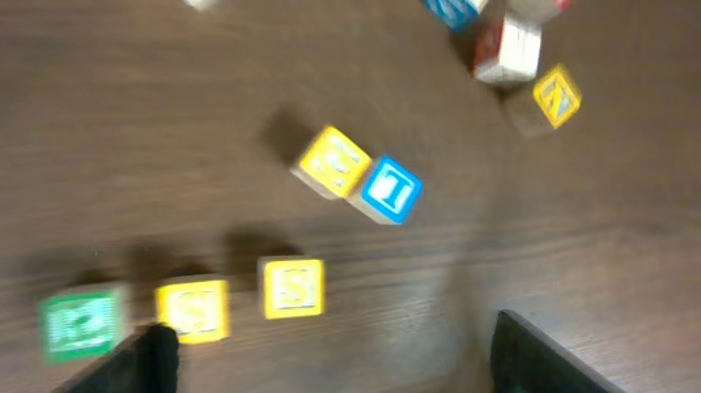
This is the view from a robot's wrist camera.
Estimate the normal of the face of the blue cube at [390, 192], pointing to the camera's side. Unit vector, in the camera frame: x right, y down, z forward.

x=0.32, y=-0.05, z=-0.95

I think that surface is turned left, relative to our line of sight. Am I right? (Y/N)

N

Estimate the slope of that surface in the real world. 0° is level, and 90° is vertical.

1°

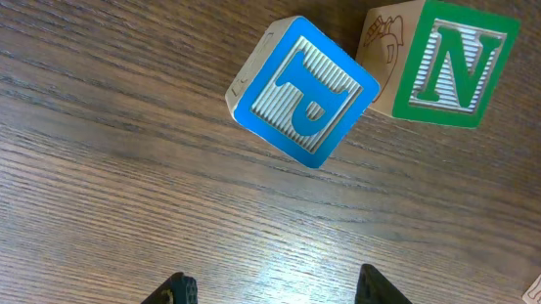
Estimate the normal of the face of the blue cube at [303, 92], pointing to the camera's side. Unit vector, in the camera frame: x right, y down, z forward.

x=0.17, y=0.32, z=-0.93

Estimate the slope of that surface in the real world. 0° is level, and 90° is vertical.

1°

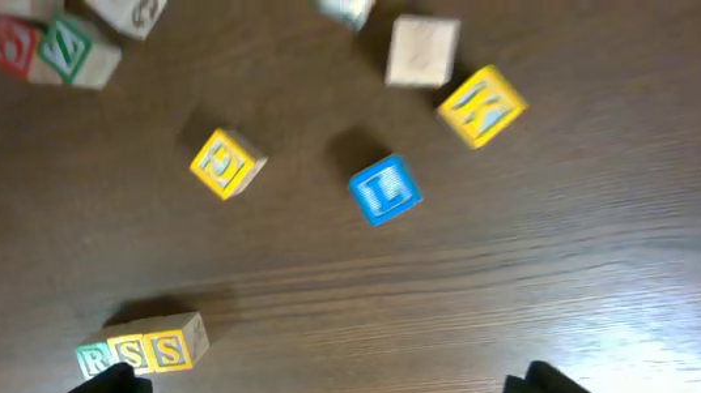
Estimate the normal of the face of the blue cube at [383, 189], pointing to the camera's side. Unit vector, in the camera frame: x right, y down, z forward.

x=-0.08, y=0.15, z=-0.99

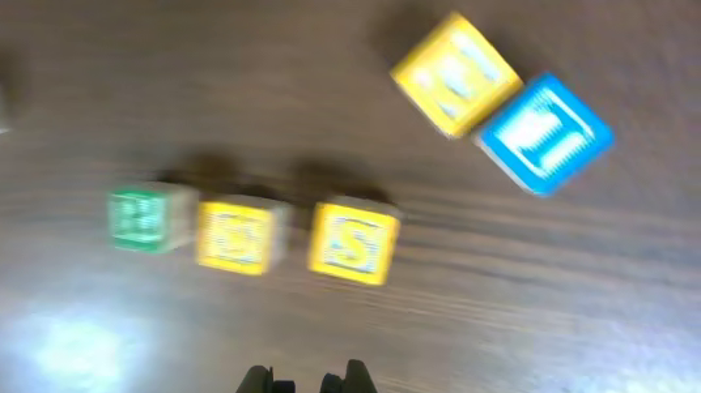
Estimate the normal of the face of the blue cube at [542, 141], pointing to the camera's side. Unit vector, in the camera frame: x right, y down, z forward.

x=-0.18, y=0.10, z=-0.98

